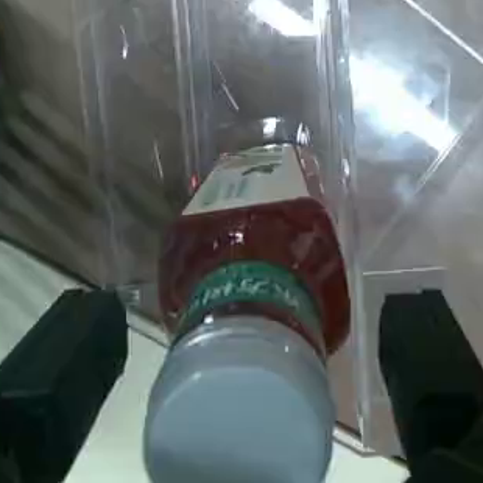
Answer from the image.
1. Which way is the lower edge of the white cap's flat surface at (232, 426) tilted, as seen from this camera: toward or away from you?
Away
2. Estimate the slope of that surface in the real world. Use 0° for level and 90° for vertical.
4 deg
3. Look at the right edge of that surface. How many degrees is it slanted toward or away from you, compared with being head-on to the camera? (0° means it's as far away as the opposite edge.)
Toward by 6 deg
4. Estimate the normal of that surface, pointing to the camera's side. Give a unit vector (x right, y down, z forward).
[-0.09, 0.23, -0.97]
